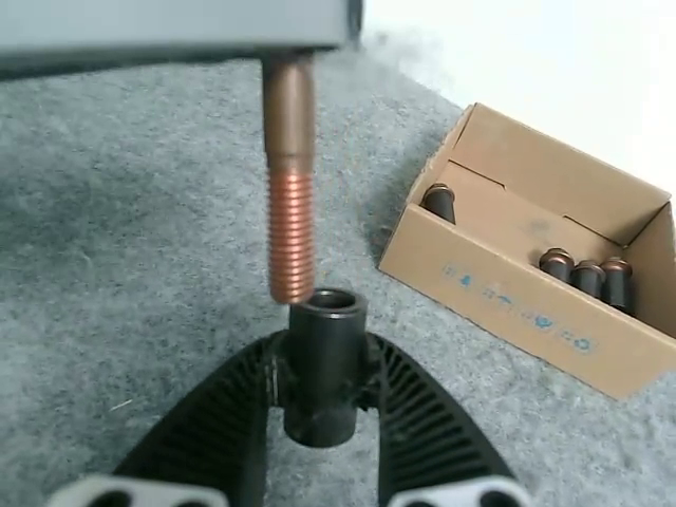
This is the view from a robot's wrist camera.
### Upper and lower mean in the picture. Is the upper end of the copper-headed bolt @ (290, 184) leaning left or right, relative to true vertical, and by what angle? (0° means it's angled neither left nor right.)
16° left

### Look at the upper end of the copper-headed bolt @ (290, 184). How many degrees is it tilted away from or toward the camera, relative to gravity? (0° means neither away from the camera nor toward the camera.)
29° away

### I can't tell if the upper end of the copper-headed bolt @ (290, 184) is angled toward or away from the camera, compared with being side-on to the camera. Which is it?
toward

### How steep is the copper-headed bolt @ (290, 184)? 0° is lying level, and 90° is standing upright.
58°

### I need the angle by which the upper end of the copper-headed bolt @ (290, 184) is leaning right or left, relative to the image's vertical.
1° left

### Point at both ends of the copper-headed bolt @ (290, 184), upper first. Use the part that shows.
(288, 54) and (293, 303)

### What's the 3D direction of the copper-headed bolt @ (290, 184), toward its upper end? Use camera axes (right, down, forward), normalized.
[0.01, -0.96, -0.29]

